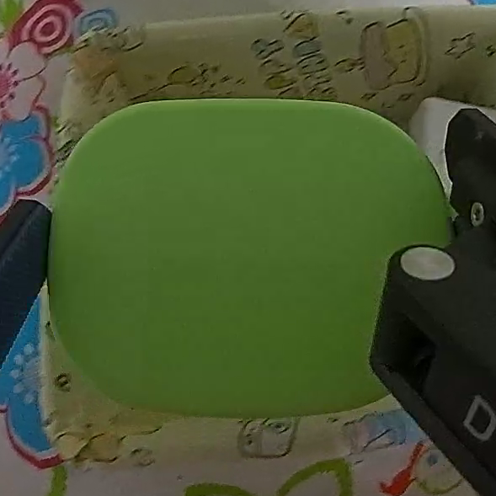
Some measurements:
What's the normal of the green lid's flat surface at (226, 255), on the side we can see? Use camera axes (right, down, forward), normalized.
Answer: x=0.00, y=-0.04, z=-1.00
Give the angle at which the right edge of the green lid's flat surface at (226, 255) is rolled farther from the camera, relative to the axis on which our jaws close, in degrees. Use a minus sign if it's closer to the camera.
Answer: -1
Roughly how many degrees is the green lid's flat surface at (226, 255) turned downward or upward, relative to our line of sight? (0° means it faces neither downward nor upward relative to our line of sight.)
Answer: 1° up
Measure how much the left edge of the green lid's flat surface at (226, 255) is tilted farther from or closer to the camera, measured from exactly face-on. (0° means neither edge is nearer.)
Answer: 2° farther
